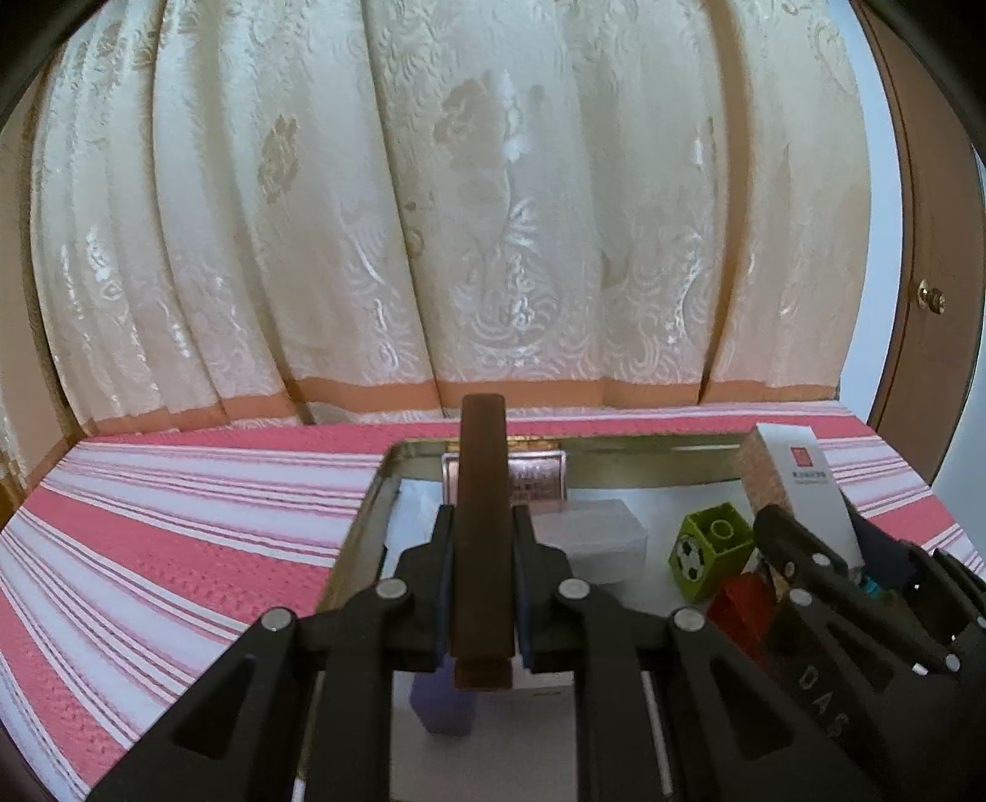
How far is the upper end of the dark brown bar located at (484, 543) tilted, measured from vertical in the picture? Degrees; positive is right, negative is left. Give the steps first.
Ends: upper (484, 395); lower (483, 689)
Result: 0
